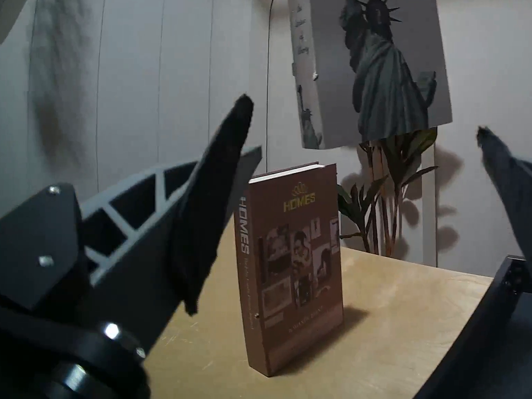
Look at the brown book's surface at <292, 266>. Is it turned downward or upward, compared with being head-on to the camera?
downward

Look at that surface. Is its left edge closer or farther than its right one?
closer

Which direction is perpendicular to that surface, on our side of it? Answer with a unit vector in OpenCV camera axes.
(0.64, 0.14, -0.75)

